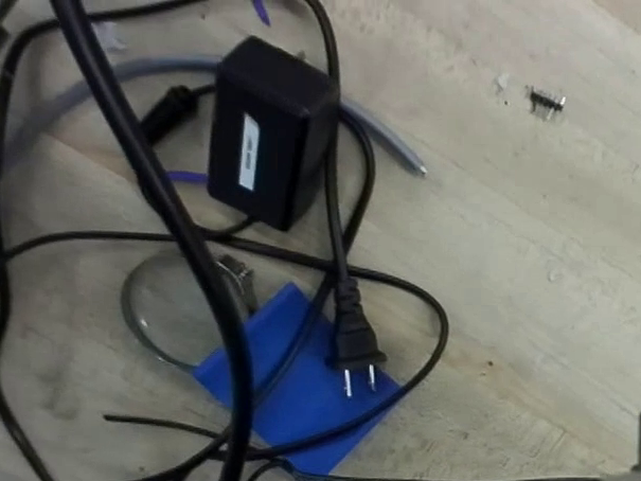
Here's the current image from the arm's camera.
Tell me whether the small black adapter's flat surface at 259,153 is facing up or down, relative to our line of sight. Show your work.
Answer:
Normal (right, down, forward): (-0.46, 0.56, -0.69)
Result: Down
